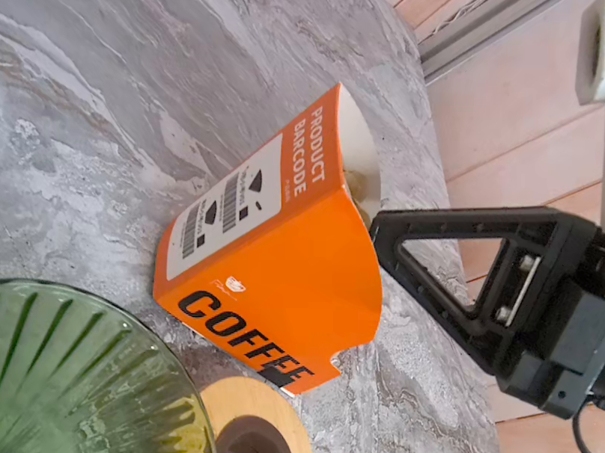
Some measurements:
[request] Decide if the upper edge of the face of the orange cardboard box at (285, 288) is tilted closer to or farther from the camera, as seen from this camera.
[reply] Closer to the camera
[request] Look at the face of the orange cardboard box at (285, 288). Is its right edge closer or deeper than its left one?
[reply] Closer
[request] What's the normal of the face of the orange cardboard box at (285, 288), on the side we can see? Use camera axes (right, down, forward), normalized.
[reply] (-0.10, 0.69, -0.72)
